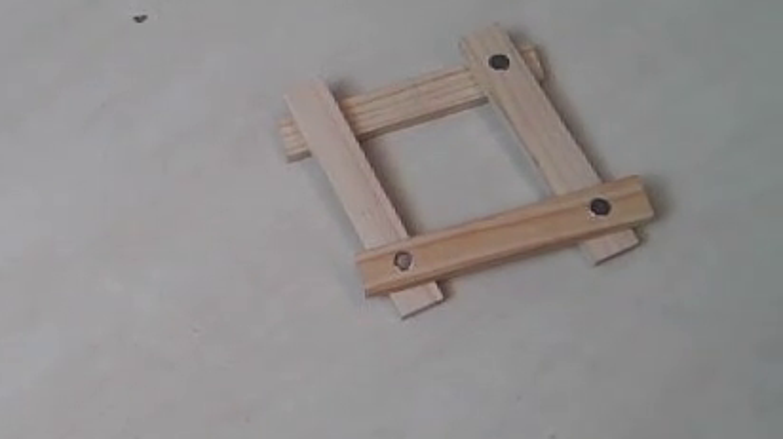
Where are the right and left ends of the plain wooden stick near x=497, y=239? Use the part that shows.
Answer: x=649, y=198 and x=360, y=276
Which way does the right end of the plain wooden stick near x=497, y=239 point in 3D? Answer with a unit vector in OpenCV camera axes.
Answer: [0.95, -0.25, 0.17]
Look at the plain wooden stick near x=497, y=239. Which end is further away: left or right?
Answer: right
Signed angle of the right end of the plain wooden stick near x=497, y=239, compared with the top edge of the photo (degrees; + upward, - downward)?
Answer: 15
